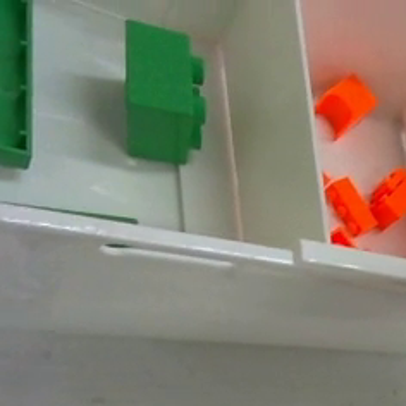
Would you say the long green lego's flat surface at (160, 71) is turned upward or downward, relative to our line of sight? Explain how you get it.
Normal (right, down, forward): x=0.13, y=-0.45, z=-0.88
Result: Upward
